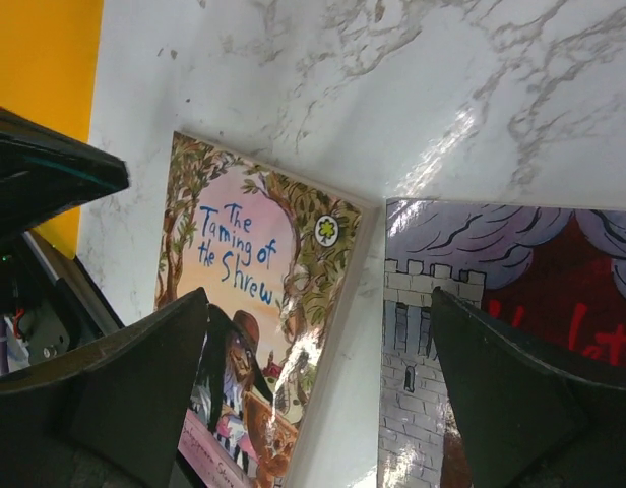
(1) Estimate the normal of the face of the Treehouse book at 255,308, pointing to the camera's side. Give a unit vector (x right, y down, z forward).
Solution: [-0.61, 0.09, -0.78]
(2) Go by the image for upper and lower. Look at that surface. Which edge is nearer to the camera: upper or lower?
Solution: Upper.
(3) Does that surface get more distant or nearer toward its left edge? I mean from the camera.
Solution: More distant.
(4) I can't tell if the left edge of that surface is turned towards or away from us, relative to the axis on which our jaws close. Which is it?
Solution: Away.
